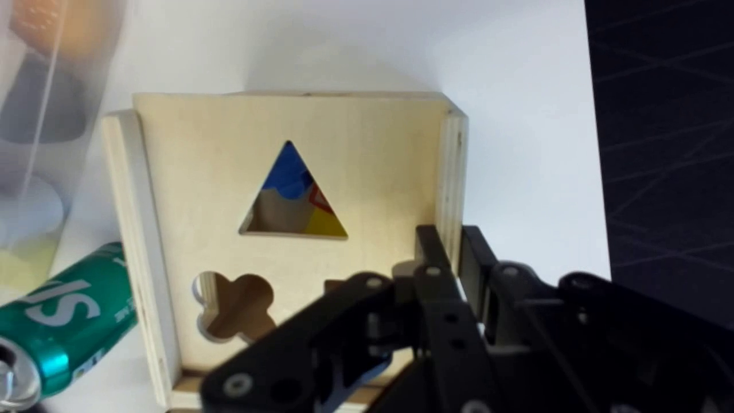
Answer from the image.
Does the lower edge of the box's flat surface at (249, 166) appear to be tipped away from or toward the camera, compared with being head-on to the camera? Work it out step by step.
Normal (right, down, forward): x=-0.14, y=0.27, z=-0.95
Result: away from the camera
